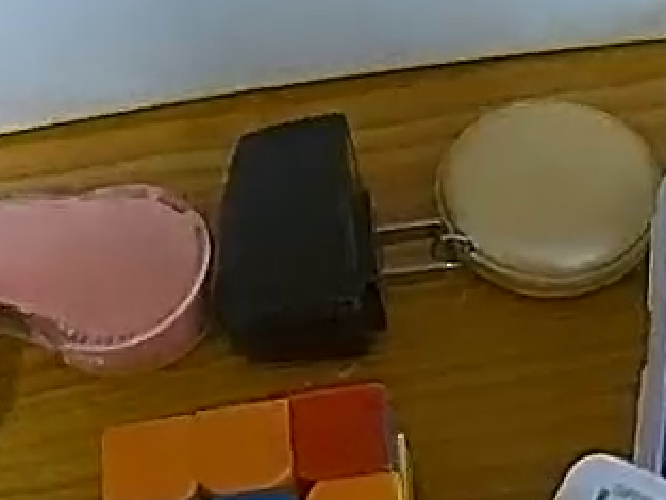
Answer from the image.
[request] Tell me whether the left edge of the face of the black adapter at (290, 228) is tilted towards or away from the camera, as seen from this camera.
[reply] Away from the camera.
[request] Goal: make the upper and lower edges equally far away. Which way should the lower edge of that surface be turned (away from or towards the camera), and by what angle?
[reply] Turn it away from the camera by 37°.
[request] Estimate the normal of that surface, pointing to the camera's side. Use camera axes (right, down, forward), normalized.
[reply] x=-0.21, y=-0.58, z=-0.79
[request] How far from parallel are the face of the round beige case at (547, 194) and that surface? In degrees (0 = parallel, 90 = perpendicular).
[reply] 7°.
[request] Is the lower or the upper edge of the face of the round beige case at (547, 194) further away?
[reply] The upper edge.
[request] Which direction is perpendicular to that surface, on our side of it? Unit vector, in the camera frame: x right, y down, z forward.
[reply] x=-0.11, y=-0.54, z=-0.84
